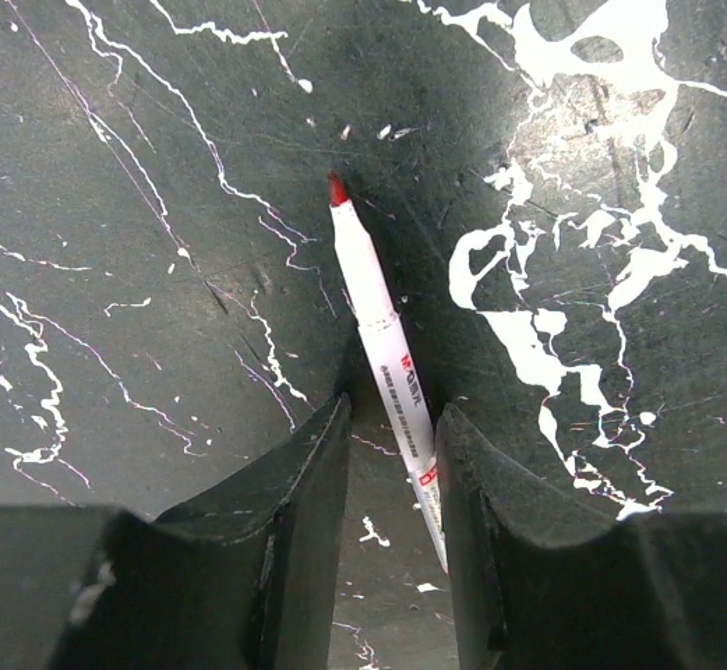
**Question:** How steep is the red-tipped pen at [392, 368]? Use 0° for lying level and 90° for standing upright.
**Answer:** 1 degree

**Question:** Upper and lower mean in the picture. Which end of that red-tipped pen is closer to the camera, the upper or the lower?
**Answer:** Upper

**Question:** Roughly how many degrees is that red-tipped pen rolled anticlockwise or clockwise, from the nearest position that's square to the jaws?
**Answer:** 14 degrees anticlockwise

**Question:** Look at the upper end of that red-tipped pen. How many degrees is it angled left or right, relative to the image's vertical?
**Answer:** 16 degrees left

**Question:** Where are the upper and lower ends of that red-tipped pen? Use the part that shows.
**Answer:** [334, 172] and [451, 570]

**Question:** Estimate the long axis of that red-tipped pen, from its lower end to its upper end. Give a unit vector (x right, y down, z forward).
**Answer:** (-0.26, -0.83, -0.49)

